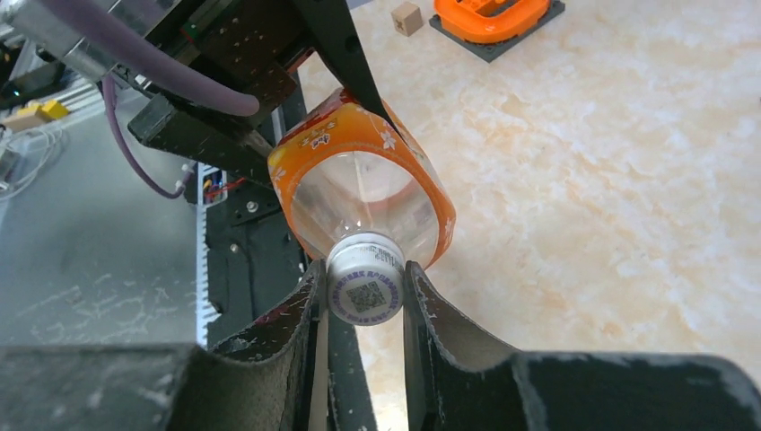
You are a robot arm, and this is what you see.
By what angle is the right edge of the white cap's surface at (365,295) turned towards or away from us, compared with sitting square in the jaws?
away by 2 deg
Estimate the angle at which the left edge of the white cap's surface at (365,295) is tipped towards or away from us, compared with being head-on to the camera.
towards by 1 deg
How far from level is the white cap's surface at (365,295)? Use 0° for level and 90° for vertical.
60 deg
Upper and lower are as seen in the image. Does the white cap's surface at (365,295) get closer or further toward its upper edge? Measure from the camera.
closer
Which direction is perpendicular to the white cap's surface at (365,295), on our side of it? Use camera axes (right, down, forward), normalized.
(0.04, 0.47, -0.88)
